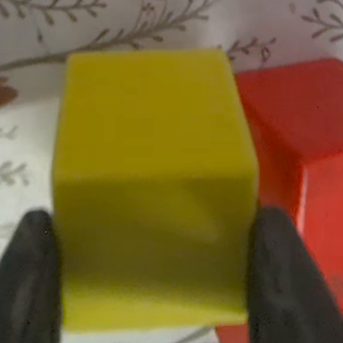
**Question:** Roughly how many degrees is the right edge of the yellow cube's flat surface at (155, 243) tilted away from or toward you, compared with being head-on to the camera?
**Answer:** Away from me by 3°

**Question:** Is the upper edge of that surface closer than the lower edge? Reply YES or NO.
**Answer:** YES

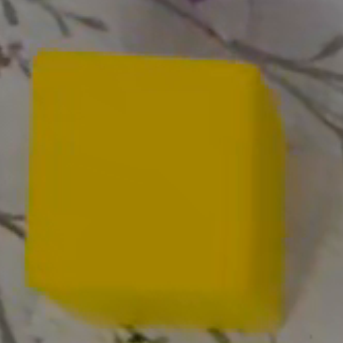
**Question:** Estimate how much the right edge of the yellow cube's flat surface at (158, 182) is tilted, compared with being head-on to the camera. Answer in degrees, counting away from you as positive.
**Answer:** -14

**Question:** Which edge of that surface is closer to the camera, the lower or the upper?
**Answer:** The lower edge

